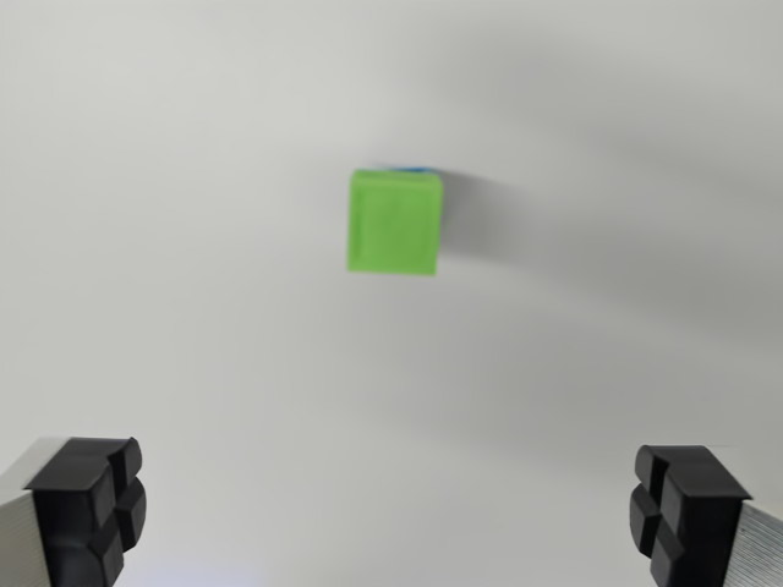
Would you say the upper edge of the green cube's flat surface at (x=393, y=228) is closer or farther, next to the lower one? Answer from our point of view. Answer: closer
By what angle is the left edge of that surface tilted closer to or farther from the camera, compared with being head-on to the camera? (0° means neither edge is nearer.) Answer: closer by 1 deg
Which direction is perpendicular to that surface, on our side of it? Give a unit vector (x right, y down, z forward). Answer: (0.01, 0.27, -0.96)
